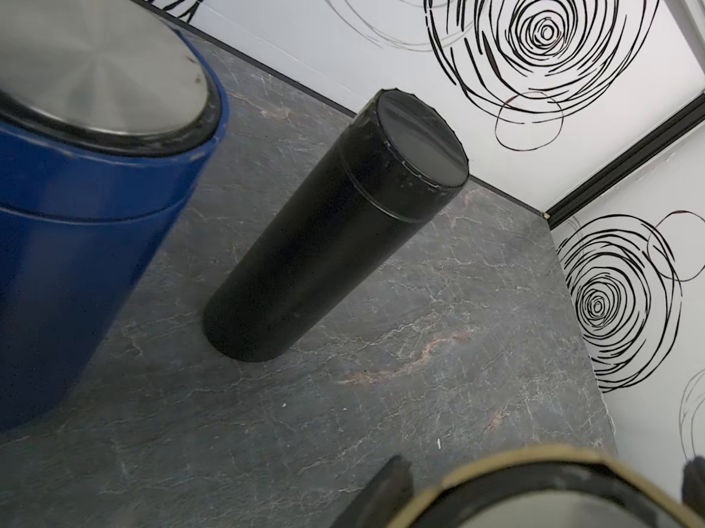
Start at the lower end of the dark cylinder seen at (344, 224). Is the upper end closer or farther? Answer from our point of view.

closer

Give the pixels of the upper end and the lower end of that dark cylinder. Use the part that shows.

(442, 118) and (224, 354)

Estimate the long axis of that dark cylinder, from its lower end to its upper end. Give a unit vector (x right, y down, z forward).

[0.48, -0.50, -0.72]

